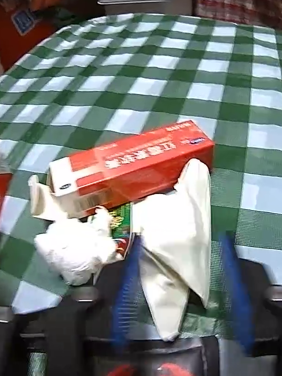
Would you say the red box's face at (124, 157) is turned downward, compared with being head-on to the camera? nope
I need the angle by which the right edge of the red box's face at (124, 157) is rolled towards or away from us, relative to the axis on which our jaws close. away by 1°
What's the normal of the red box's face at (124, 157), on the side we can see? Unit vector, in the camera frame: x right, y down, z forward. [-0.08, -0.68, -0.73]
